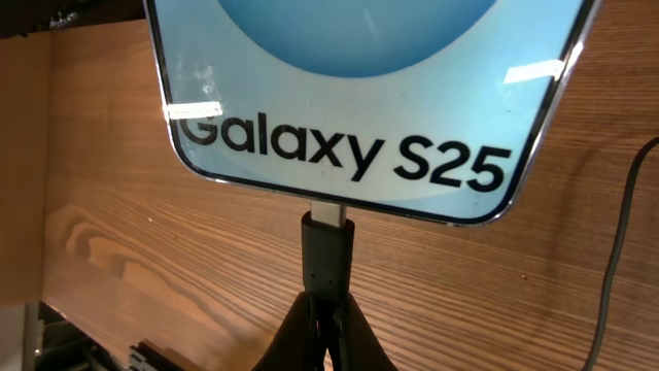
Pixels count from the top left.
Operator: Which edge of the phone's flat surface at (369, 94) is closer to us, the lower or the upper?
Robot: upper
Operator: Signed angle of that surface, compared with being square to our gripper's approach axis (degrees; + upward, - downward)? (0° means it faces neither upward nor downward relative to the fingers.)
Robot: -3
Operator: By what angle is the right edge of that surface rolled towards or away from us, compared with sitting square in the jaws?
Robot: 13 degrees towards
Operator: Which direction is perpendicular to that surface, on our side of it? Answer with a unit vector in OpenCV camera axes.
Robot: (-0.23, 0.45, -0.86)
